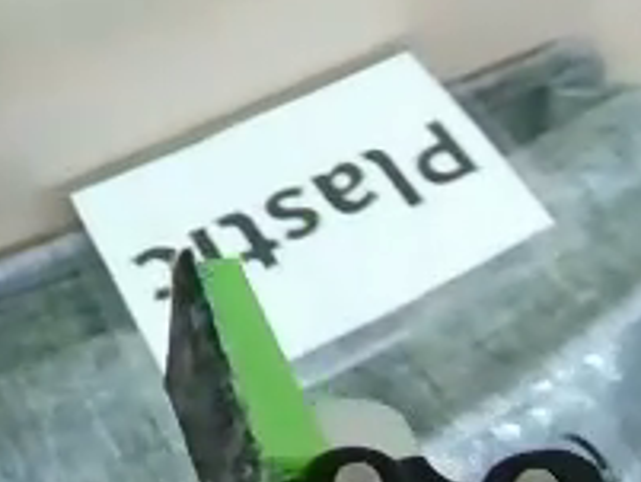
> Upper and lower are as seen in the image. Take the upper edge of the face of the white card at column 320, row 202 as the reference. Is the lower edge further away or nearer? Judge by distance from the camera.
nearer
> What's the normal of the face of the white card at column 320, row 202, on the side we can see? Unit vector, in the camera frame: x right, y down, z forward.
x=0.04, y=-0.61, z=-0.79
